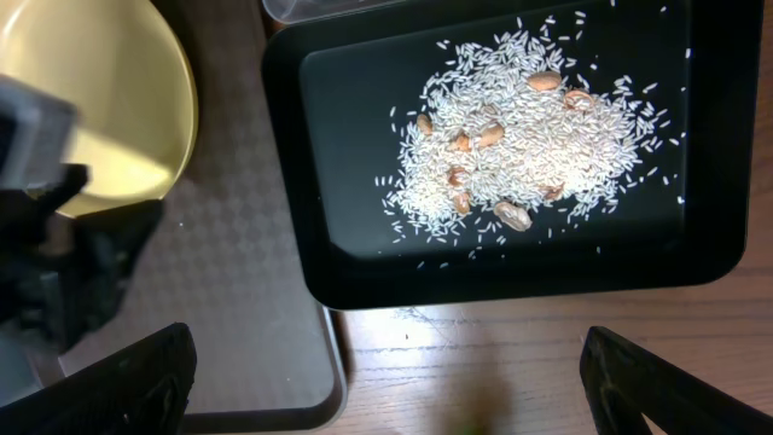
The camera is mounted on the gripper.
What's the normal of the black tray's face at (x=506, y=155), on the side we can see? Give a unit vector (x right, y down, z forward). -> x=-0.13, y=0.27, z=-0.95
